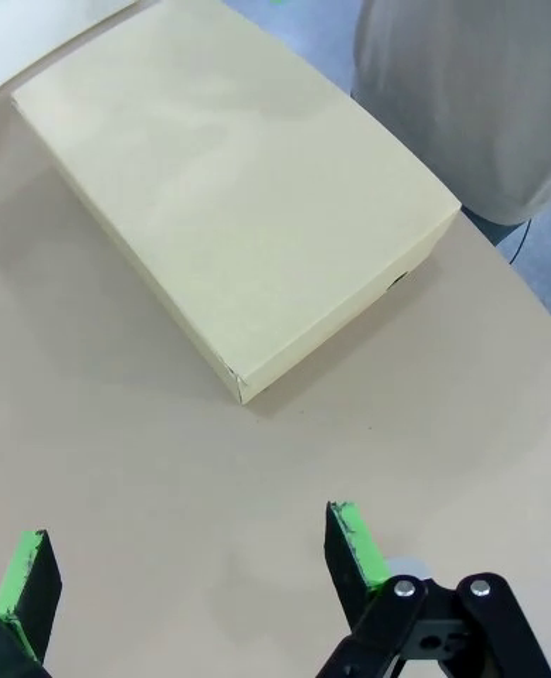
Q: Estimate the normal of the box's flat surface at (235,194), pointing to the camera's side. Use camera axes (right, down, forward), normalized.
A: x=0.03, y=-0.25, z=-0.97
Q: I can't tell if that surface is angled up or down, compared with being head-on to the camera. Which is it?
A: up
